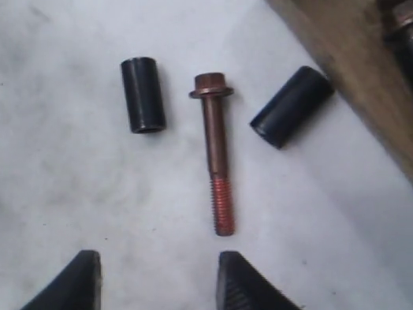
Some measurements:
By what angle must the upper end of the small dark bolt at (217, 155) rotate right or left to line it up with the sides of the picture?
Turn it right by 6°
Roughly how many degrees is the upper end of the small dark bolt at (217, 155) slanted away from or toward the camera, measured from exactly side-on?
Toward by 1°
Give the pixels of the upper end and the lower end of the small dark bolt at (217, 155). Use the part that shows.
(208, 73) and (226, 235)
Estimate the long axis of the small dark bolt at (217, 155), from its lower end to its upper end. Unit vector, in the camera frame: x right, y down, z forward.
[-0.11, -0.99, -0.02]
